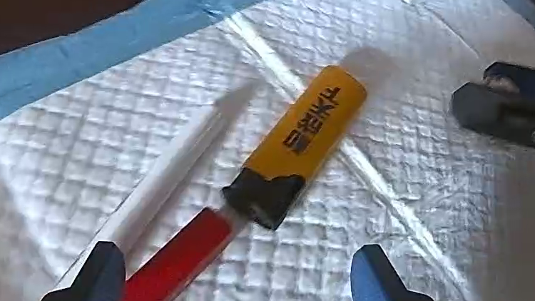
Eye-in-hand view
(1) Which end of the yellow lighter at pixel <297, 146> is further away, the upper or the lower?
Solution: Upper
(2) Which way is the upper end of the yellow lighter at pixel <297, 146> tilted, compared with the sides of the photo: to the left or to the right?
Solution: Right
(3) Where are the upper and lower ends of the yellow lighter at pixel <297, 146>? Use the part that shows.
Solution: <349, 73> and <244, 217>
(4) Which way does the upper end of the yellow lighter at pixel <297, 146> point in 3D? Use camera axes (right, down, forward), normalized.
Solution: [0.53, -0.68, 0.51]
